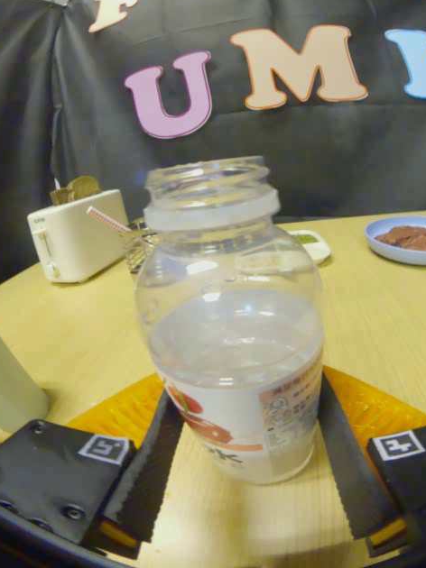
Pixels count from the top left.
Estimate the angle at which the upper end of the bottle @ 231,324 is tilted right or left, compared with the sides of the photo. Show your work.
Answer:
Ends: upper 200,162; lower 273,482
Result: 13° left
